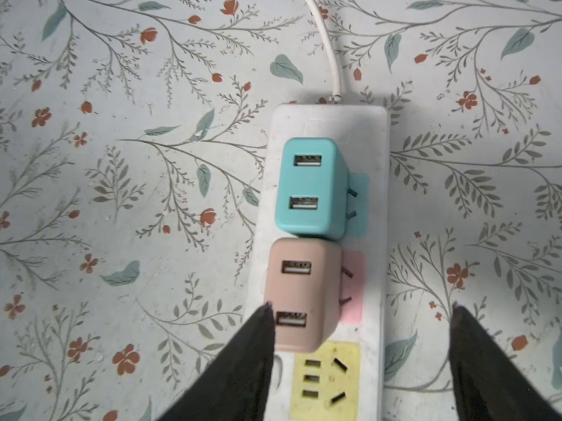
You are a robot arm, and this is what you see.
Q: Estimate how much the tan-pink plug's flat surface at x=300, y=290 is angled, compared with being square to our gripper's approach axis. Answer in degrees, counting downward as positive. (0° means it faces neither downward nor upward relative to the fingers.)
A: -44
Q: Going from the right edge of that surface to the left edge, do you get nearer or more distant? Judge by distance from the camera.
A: More distant.
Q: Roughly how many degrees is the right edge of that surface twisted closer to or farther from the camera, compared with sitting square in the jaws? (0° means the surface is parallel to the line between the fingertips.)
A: 4° closer to the camera.
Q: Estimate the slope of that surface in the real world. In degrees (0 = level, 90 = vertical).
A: 2°.
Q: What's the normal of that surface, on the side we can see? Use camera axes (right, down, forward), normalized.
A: (-0.32, -0.14, -0.94)
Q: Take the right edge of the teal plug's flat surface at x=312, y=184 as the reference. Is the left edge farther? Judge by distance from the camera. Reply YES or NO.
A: YES
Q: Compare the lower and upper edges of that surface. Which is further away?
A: The upper edge.
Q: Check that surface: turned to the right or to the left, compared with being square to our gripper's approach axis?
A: To the left.
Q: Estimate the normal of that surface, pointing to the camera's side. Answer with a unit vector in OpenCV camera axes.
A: (-0.35, -0.14, -0.93)
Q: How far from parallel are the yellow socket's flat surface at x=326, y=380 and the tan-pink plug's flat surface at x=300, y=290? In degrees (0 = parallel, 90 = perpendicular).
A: 2°.
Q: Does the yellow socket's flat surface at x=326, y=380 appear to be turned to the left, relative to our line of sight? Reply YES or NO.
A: YES
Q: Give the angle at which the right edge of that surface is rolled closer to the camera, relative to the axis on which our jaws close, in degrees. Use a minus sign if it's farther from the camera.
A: 5
